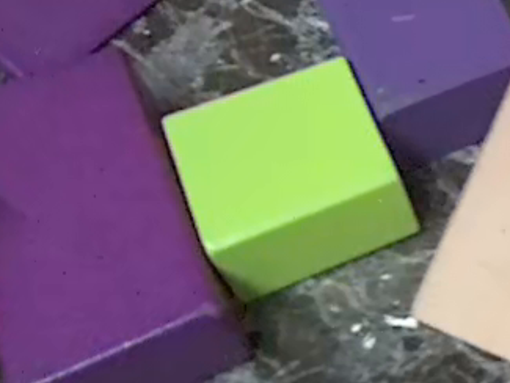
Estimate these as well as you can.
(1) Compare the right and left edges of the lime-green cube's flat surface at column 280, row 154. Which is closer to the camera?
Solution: right
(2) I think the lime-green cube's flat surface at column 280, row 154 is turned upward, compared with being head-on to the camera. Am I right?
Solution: yep
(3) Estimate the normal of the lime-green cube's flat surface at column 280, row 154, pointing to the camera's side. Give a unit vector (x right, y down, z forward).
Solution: (-0.34, -0.58, -0.74)
